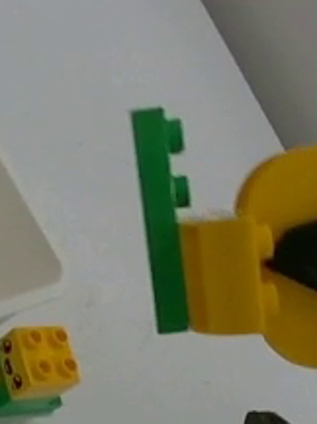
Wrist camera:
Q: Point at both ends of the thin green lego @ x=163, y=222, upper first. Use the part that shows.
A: x=153, y=108 and x=172, y=332
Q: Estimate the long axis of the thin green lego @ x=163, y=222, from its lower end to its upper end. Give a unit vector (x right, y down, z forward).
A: (-0.09, -0.99, 0.13)
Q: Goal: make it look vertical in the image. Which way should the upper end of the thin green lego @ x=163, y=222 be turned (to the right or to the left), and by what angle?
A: turn it 5 degrees to the right
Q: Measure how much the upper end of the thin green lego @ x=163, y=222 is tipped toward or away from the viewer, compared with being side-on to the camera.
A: 7 degrees away from the viewer
